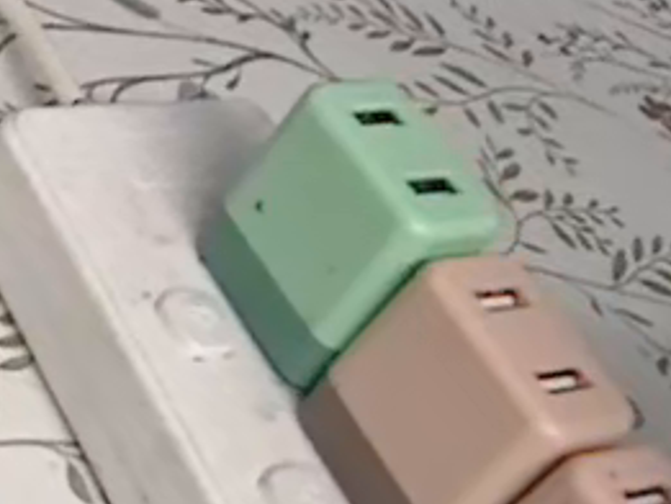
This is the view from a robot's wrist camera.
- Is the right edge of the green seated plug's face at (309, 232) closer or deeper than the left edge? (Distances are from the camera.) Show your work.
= Normal (right, down, forward): x=-0.65, y=0.07, z=-0.75
Result: Closer.
